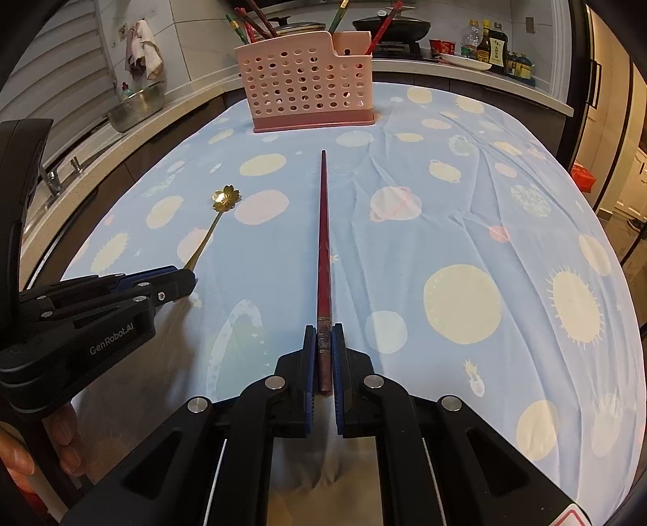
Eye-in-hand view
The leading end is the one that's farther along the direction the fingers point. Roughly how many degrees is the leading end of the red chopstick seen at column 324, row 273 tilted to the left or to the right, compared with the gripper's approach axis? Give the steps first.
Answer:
Ends: upper column 323, row 150; lower column 324, row 395
Axis, lower to upper (right, down, forward): (0.00, -0.75, 0.66)
Fingers: (0.00, -0.22, 0.98)
Result: 0 degrees
